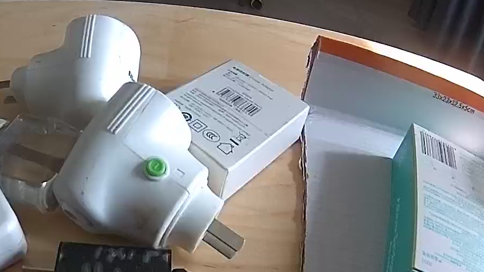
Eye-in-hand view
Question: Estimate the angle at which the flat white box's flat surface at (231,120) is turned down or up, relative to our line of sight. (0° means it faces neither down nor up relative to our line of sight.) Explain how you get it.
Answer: Normal (right, down, forward): (0.18, -0.73, -0.66)
Result: Up by 50 degrees

